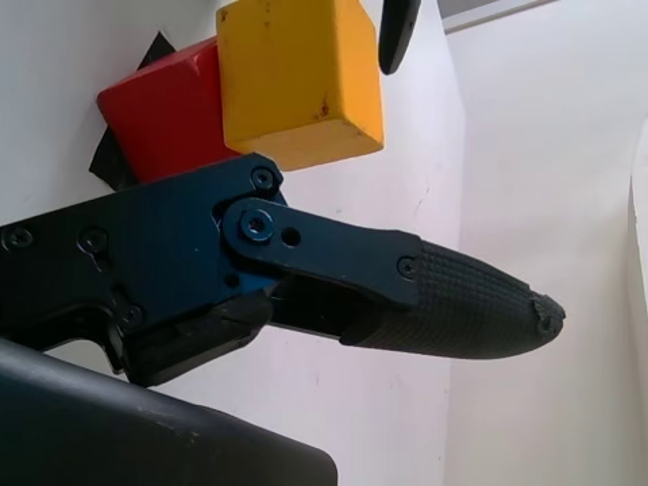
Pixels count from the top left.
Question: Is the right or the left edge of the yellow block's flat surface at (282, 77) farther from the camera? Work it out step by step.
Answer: Normal (right, down, forward): (-0.35, -0.12, -0.93)
Result: left

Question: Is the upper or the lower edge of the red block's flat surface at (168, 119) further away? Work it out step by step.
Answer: Normal (right, down, forward): (-0.31, 0.48, -0.82)
Result: lower

